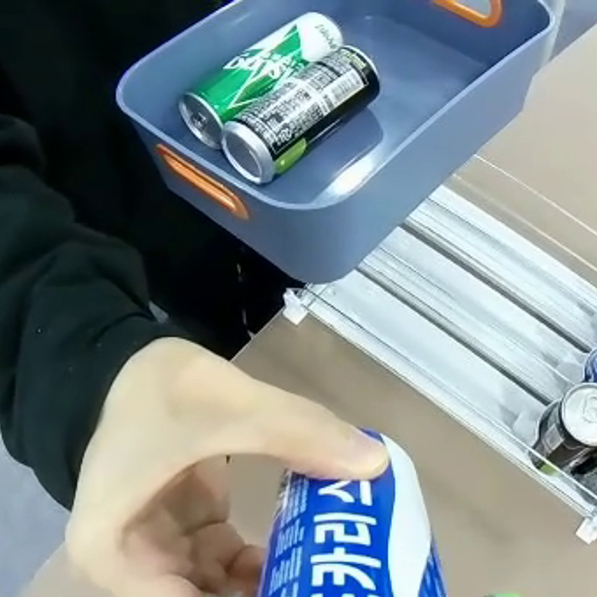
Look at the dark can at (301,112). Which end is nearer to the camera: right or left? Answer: left
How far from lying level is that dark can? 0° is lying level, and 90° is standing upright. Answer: 2°
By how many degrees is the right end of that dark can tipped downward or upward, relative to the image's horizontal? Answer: 35° up
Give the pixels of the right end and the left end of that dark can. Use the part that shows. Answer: (373,63) and (231,164)
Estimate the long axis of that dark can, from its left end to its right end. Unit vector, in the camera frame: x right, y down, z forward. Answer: [0.71, -0.65, 0.29]
